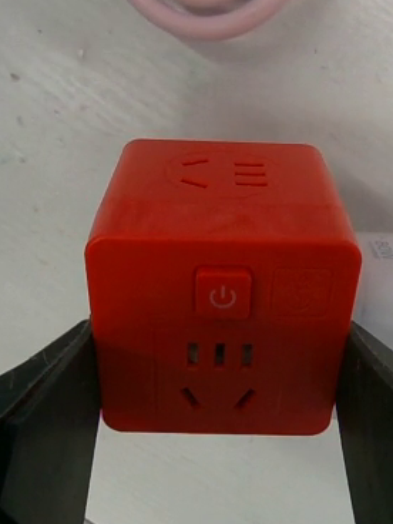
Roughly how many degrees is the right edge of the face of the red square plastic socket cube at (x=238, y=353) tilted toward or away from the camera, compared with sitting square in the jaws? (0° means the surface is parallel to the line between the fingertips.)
Away by 1 deg
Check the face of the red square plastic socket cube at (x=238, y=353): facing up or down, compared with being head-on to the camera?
Down
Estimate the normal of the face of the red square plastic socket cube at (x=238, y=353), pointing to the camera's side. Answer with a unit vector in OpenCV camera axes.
x=-0.03, y=0.53, z=-0.85
